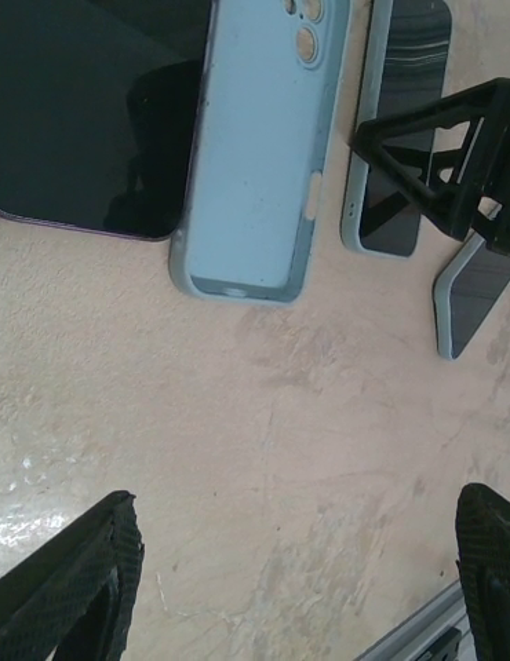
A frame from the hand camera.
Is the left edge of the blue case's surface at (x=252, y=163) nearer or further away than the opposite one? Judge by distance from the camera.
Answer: nearer
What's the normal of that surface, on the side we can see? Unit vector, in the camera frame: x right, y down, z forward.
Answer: x=0.73, y=0.20, z=-0.65
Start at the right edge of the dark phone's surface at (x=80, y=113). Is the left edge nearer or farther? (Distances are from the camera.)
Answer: nearer
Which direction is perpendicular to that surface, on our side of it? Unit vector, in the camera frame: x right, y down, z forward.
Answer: x=0.71, y=0.19, z=-0.68
